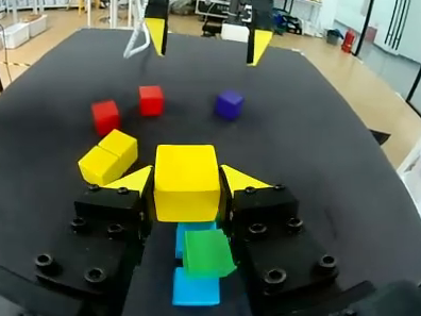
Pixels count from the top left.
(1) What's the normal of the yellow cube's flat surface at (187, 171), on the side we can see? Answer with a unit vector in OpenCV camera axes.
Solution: [0.10, -0.70, -0.70]
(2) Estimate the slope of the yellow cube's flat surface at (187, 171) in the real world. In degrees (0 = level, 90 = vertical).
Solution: 5 degrees.
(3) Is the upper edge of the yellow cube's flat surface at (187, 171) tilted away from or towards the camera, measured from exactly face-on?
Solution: Away.
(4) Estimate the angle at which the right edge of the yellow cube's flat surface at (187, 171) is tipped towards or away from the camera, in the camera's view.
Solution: Away by 3 degrees.
